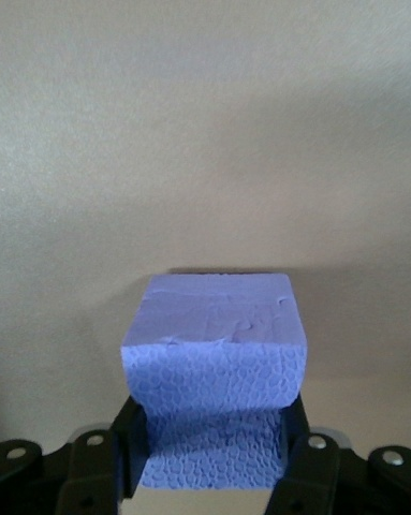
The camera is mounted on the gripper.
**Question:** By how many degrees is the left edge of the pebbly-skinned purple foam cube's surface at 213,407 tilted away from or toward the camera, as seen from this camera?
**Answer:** 3 degrees away

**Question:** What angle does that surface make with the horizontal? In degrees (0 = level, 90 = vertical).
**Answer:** 0 degrees

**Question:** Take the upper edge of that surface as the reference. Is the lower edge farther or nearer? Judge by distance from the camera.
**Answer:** farther

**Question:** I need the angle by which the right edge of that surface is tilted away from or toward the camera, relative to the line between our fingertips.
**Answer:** 1 degree away

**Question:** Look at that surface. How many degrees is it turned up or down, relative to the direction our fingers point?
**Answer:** 13 degrees down

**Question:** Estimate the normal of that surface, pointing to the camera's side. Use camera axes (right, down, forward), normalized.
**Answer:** (-0.07, 0.29, -0.95)

